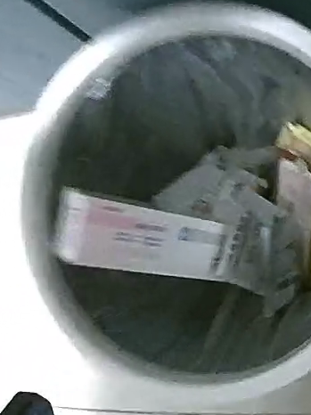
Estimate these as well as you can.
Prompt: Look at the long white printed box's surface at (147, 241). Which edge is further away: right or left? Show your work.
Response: Normal (right, down, forward): [0.49, -0.07, -0.87]
Result: right

